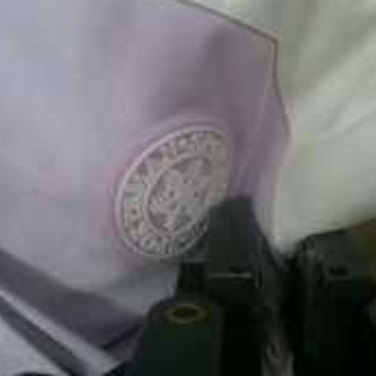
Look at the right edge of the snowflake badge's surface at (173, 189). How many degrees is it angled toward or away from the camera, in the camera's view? 24 deg away
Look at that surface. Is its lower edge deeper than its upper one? yes
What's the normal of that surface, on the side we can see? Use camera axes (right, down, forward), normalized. x=0.39, y=0.40, z=-0.83
